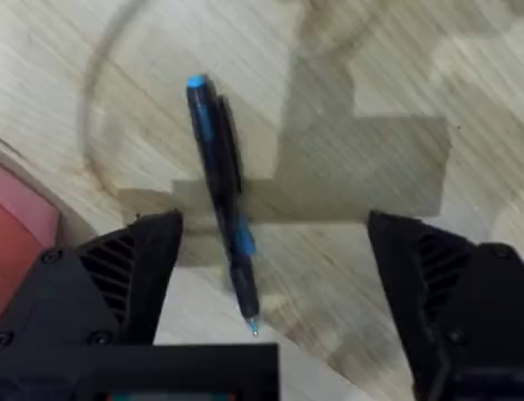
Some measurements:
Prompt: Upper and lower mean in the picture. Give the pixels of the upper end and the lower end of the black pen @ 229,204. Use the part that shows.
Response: 203,74 and 254,335

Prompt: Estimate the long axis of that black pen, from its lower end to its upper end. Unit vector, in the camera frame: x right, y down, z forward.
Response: (-0.13, -0.88, -0.45)

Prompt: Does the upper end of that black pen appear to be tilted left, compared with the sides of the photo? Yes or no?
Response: Yes.

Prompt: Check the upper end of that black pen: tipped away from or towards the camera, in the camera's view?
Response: Towards.

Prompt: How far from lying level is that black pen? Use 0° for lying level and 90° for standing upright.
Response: 0°.

